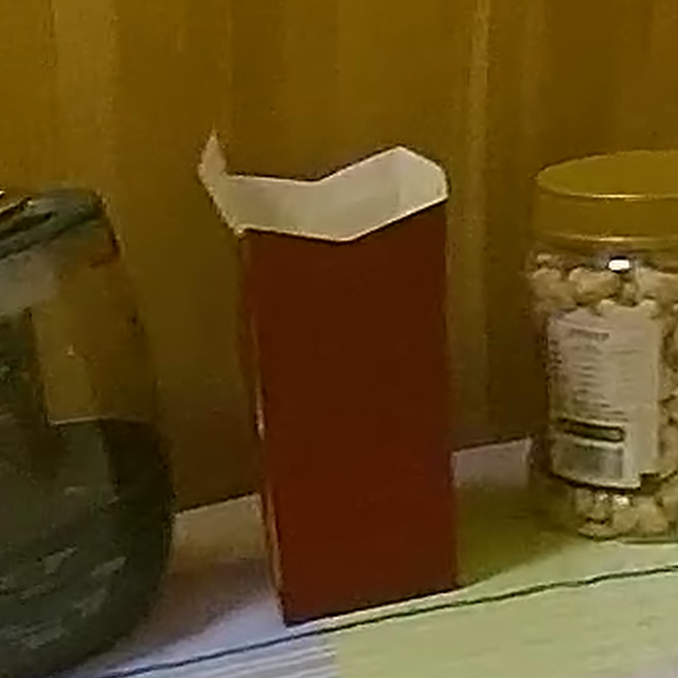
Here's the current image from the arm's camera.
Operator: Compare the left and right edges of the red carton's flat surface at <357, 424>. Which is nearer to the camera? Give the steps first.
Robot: Normal (right, down, forward): (0.12, 0.27, -0.96)
Result: Left.
